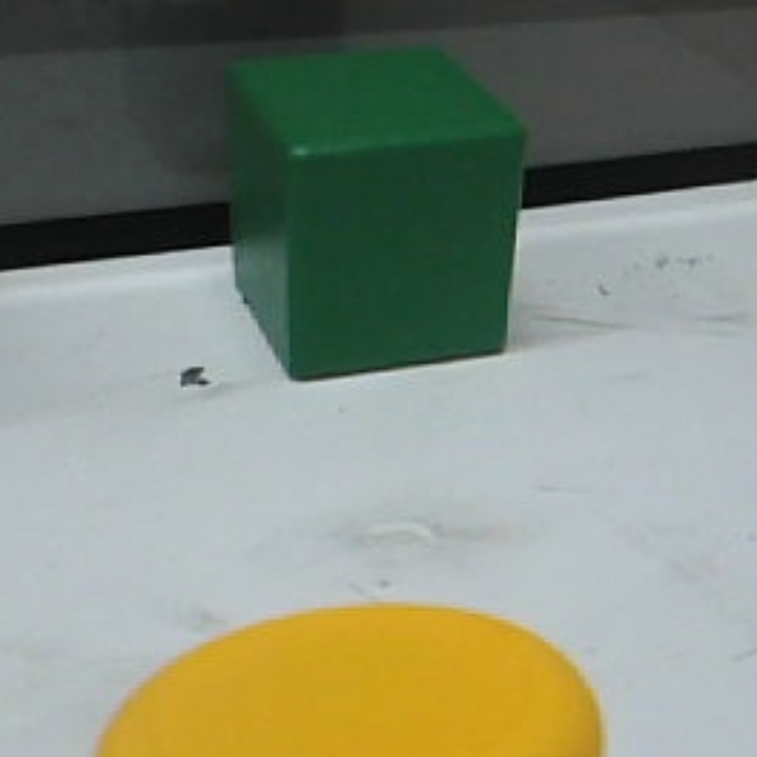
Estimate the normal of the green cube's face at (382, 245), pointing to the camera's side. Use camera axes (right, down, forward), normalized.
[0.29, 0.49, -0.82]
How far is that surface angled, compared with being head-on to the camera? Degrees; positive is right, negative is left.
19
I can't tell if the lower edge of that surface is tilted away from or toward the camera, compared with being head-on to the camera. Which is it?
away from the camera
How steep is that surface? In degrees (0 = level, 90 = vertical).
90 degrees
